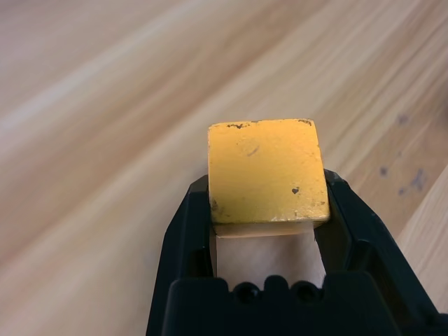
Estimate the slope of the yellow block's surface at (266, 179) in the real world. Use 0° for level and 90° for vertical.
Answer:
5 deg
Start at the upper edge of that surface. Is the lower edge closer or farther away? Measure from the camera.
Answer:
Closer
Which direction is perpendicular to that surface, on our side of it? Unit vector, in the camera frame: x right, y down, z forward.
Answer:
[-0.09, -0.39, -0.92]
